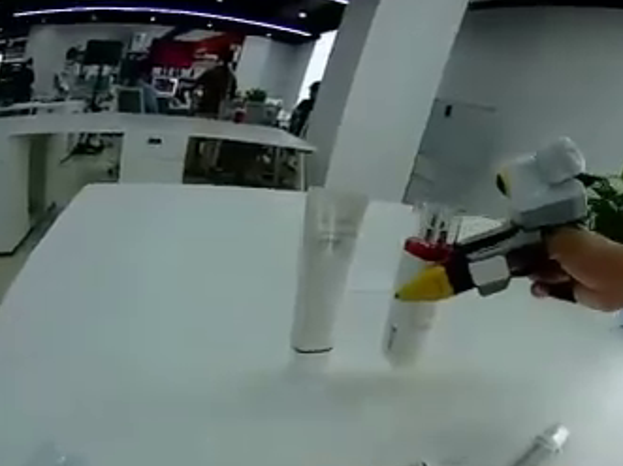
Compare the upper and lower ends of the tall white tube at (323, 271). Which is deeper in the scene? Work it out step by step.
Ends: upper (344, 190); lower (306, 354)
Axis, lower to upper (right, down, forward): (0.21, -0.93, -0.31)
Result: Lower
